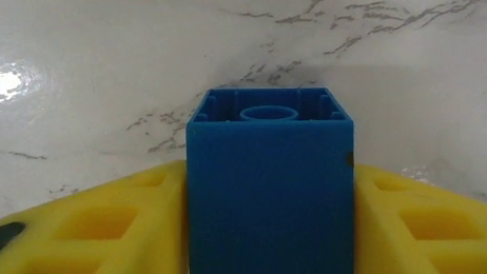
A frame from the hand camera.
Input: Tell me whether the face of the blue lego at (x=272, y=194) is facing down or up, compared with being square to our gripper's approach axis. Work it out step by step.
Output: Normal (right, down, forward): (-0.05, 0.26, -0.96)
Fingers: (0.06, -0.64, 0.77)
Result: Up.
